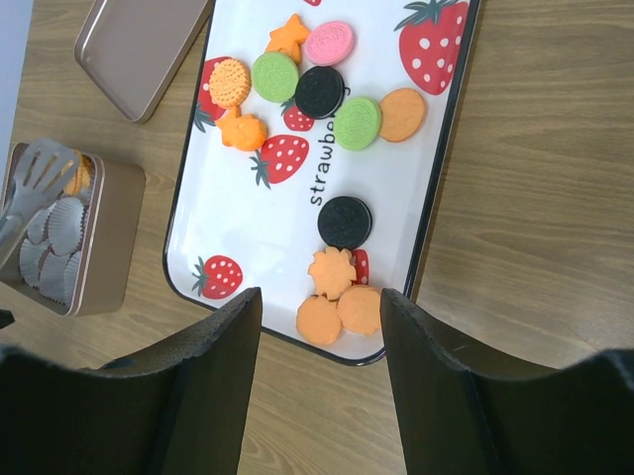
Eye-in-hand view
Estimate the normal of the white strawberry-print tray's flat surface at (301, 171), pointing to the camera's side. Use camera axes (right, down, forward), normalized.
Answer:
[-0.47, -0.02, -0.88]
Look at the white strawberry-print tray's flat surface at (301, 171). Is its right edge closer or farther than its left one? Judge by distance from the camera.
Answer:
closer
